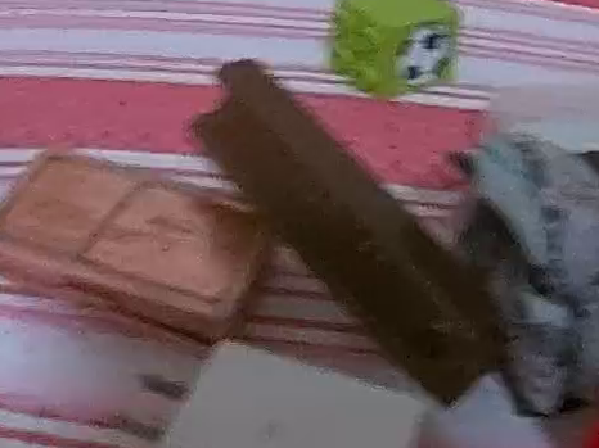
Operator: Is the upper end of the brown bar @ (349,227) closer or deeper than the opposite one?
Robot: deeper
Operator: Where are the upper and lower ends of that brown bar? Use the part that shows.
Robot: (213,75) and (478,383)
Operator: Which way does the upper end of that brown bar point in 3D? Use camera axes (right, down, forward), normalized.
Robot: [-0.62, -0.73, 0.27]
